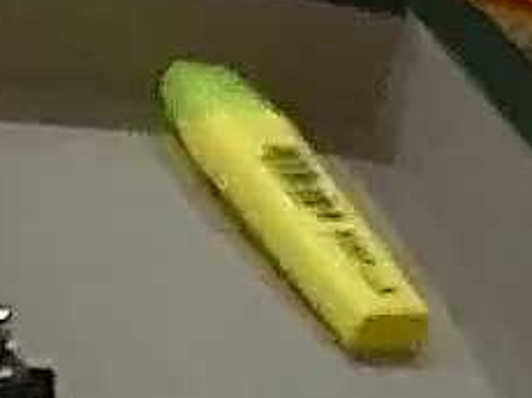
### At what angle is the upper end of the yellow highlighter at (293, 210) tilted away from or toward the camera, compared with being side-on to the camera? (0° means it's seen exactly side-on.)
Away by 41°

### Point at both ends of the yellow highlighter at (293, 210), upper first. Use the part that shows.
(166, 66) and (415, 358)

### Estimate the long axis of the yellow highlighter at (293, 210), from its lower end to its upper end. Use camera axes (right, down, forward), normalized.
x=-0.48, y=-0.58, z=0.66

